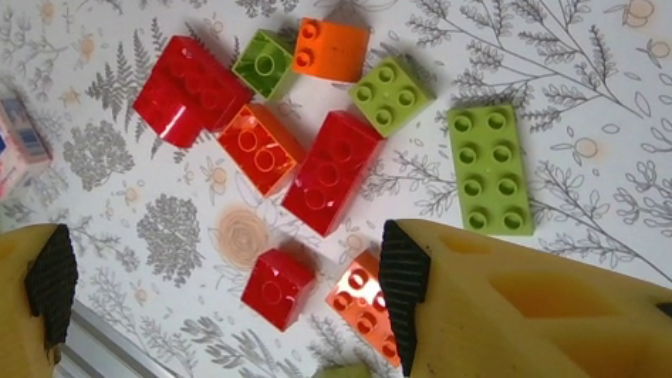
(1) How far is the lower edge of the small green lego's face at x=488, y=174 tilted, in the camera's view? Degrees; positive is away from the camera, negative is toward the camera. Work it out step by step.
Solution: Normal (right, down, forward): [-0.35, 0.17, -0.92]
Result: 9
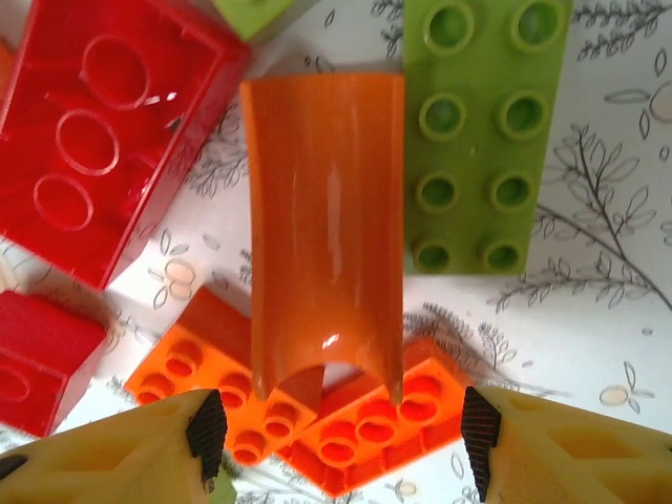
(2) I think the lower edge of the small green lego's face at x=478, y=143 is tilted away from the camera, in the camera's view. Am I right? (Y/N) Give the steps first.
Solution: Normal (right, down, forward): [-0.08, 0.43, -0.90]
Result: Y
